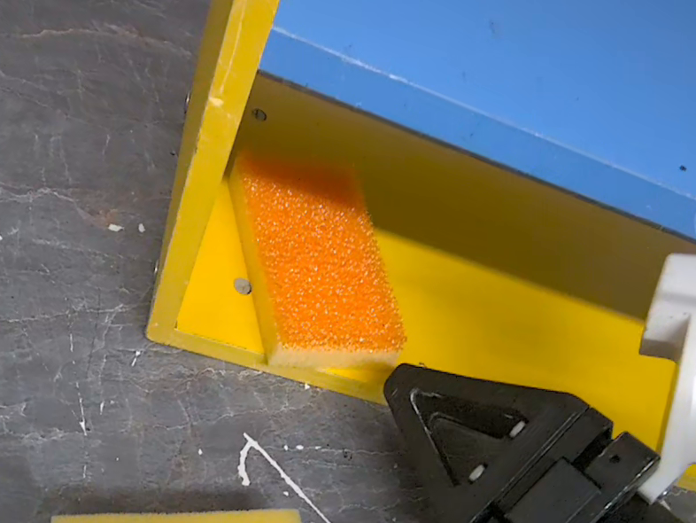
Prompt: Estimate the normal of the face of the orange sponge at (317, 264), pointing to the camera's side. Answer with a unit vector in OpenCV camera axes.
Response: (0.43, -0.64, -0.63)

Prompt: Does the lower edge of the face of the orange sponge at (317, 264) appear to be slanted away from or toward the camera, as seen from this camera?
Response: Toward.

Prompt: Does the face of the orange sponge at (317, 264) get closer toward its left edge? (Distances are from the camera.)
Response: Yes.

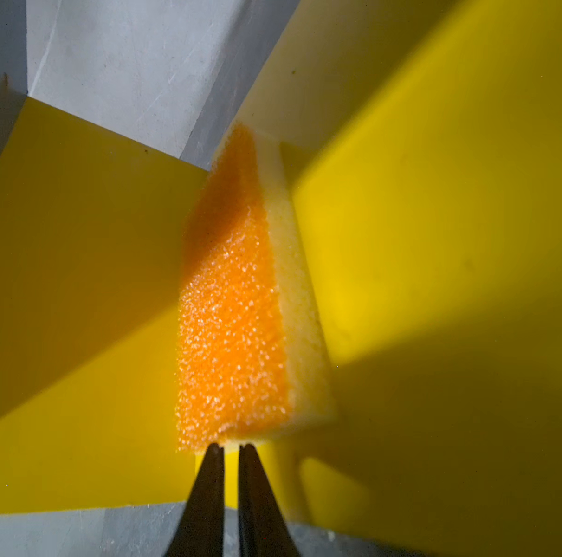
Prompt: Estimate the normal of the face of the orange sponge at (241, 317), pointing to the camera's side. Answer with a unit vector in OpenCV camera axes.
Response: (-0.75, -0.23, -0.61)

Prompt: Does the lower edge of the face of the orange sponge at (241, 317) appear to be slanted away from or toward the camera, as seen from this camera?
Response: Toward.

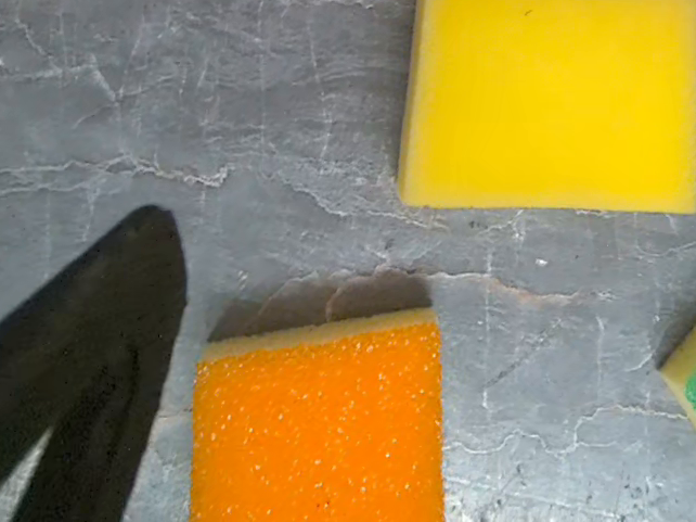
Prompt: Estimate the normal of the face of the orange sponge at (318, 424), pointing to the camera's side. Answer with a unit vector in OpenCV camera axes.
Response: (0.04, 0.22, -0.97)

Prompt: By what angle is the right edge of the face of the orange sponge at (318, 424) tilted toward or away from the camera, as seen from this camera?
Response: 1 deg away.

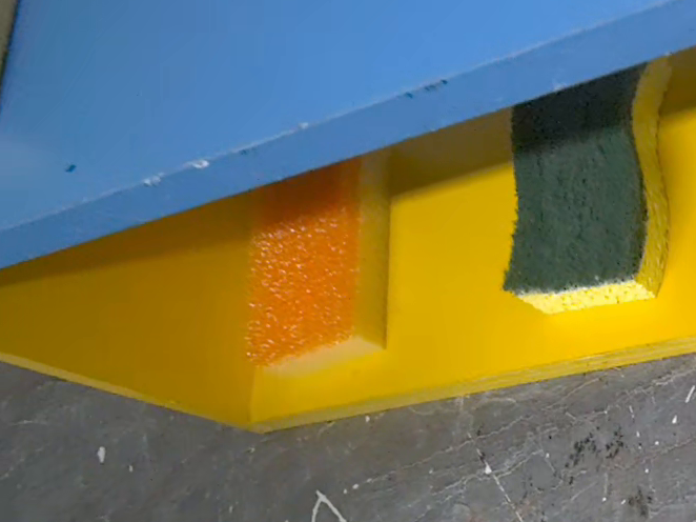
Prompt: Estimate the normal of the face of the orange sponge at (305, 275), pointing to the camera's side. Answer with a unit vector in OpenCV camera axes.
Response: (-0.76, -0.37, -0.53)

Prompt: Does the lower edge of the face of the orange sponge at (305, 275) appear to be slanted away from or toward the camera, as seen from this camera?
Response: Toward.

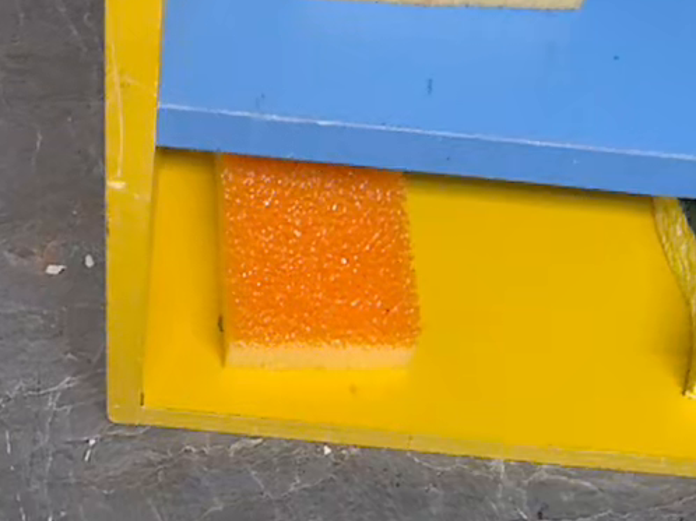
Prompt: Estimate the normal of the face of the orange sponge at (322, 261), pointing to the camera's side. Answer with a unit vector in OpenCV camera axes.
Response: (0.21, -0.58, -0.79)

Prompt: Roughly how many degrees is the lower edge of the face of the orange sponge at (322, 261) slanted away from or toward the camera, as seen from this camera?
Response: 36 deg toward.

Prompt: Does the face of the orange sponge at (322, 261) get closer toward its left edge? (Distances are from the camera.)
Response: Yes.

